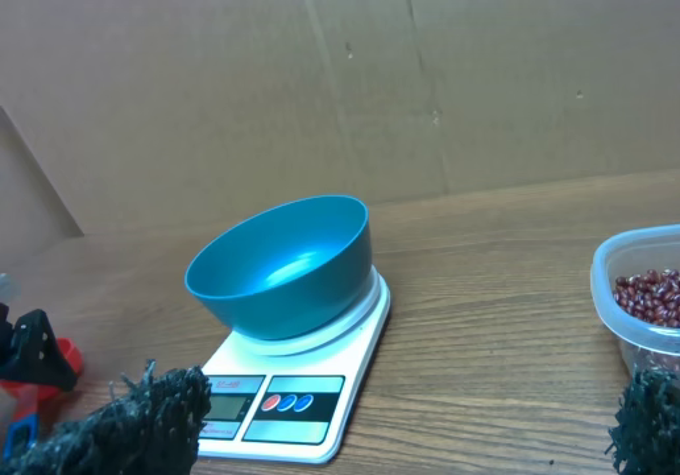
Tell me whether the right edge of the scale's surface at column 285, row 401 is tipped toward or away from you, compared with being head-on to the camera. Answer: toward me
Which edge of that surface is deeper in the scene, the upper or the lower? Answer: the upper edge
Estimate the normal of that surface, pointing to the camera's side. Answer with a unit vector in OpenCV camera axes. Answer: [-0.34, -0.80, -0.50]
